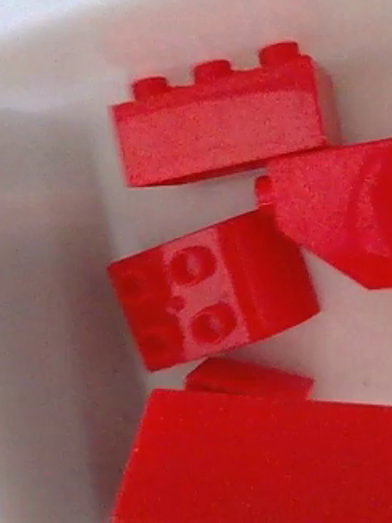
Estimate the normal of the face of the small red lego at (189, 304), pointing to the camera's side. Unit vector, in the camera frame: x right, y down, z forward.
[-0.37, 0.18, -0.91]
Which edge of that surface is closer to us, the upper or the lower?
upper
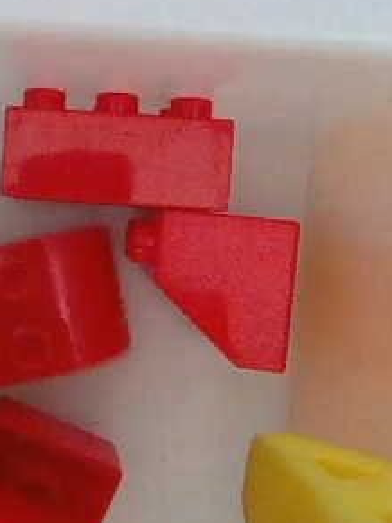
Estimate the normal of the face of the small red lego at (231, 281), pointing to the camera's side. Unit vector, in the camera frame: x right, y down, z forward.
[0.16, 0.10, -0.98]
